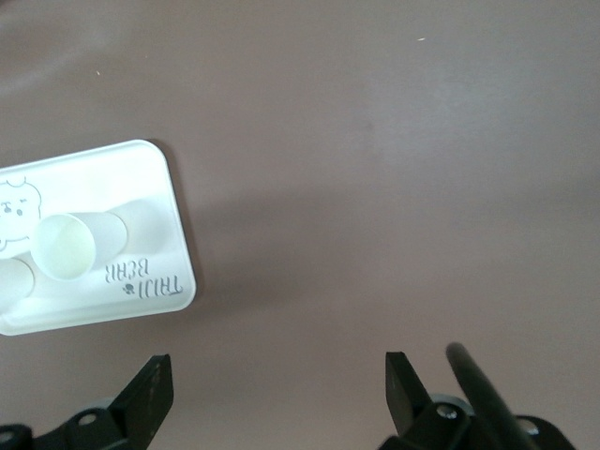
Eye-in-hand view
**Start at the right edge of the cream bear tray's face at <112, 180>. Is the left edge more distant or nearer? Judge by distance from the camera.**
More distant

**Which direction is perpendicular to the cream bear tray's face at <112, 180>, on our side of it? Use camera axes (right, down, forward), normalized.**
[-0.07, 0.20, -0.98]

